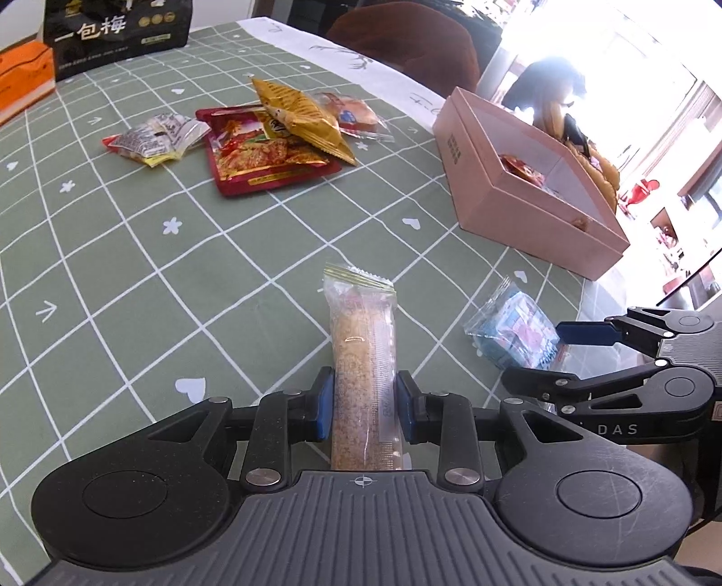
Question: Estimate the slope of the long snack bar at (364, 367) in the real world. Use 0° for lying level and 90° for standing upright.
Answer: 5 deg

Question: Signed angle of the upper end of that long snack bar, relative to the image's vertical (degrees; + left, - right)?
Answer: 0

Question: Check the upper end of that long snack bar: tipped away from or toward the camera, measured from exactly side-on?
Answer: away

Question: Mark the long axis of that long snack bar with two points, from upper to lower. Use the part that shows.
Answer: (364, 263) and (364, 471)

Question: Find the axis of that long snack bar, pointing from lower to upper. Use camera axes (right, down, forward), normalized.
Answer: [0.00, -0.88, 0.48]

